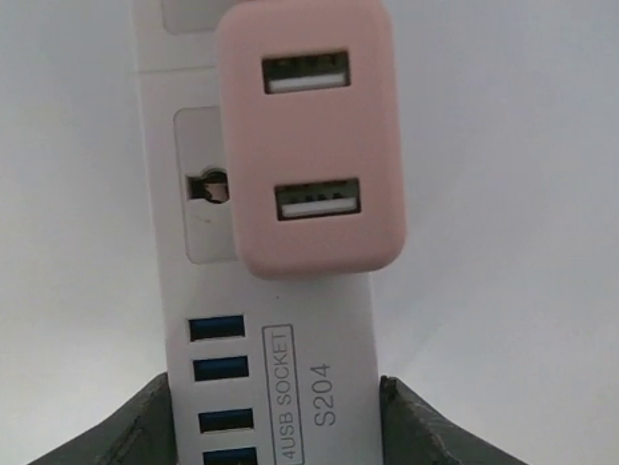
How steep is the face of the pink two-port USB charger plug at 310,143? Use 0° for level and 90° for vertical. 1°
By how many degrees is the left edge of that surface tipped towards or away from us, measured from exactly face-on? 5° towards
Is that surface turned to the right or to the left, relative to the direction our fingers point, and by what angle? 4° right
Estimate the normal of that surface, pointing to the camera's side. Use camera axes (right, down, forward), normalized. [0.09, -0.02, -1.00]
